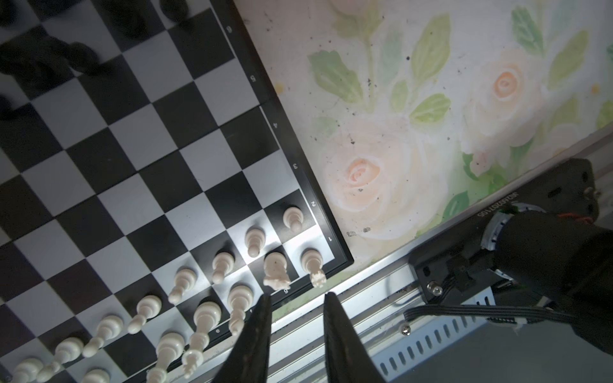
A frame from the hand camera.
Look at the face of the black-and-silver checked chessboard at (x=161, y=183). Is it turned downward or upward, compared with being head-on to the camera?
down
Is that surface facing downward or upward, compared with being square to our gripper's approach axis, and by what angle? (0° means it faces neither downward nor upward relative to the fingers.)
17° up
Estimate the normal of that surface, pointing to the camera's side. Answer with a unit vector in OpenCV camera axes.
x=0.16, y=0.20, z=-0.97
